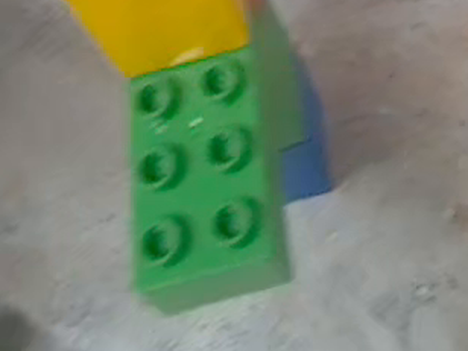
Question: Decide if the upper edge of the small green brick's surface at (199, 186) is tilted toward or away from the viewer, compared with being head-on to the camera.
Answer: Away from the viewer

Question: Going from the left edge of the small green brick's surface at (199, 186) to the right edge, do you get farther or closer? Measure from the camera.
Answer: Closer

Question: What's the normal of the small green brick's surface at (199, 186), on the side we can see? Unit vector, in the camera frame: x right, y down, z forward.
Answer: (-0.30, -0.30, -0.90)

